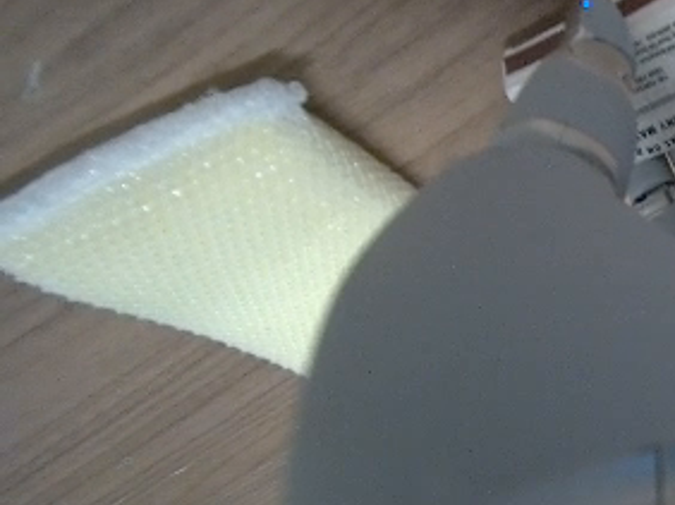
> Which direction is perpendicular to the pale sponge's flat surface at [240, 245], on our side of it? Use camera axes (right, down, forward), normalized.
x=0.03, y=0.77, z=-0.64
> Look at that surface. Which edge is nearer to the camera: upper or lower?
The upper edge.
